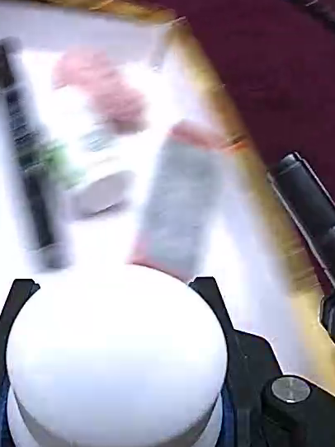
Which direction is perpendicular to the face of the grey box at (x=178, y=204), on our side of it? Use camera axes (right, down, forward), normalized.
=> [0.37, -0.56, -0.74]
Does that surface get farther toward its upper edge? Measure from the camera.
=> yep
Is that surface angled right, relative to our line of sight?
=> yep
